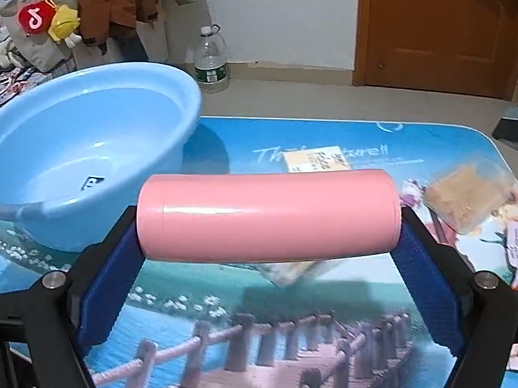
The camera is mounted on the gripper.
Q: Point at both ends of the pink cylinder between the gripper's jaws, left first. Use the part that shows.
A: <137, 222> and <400, 207>
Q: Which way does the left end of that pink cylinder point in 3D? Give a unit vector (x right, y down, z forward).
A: (-1.00, 0.05, 0.02)
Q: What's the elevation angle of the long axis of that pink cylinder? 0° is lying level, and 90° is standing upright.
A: 0 degrees
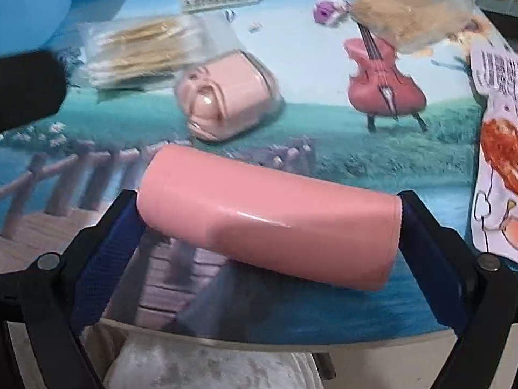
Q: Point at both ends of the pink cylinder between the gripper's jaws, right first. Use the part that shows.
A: <396, 251> and <143, 176>
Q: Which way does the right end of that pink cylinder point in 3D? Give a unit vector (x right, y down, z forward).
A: (0.94, 0.28, -0.20)
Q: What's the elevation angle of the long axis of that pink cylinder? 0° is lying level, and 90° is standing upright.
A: 2 degrees
